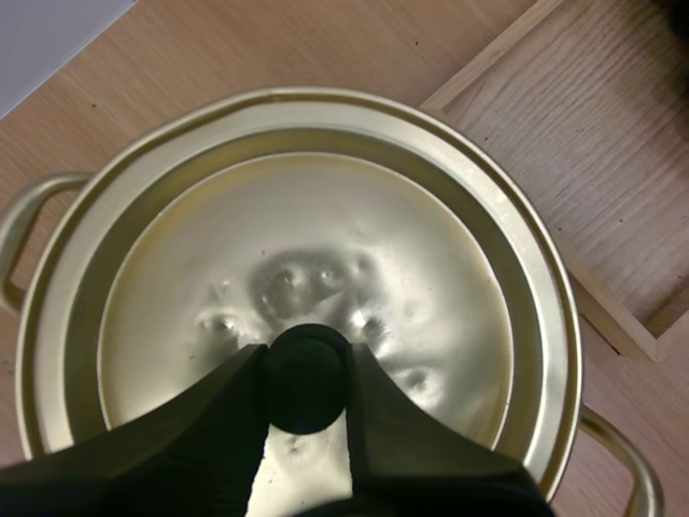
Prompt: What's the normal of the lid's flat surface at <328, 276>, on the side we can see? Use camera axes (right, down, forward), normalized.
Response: x=0.03, y=-0.01, z=-1.00

